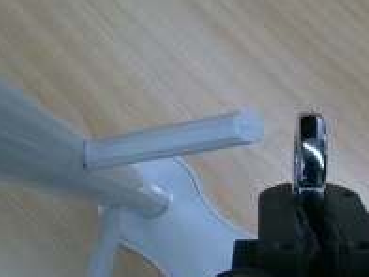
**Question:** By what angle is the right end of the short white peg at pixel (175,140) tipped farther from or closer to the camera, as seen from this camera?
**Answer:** 43 degrees closer.

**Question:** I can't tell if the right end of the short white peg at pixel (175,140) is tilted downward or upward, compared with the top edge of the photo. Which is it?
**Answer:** Up.

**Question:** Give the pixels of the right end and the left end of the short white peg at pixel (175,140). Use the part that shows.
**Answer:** (262,125) and (81,157)

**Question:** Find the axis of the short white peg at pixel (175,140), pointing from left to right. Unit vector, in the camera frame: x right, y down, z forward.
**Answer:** (0.76, -0.15, -0.63)

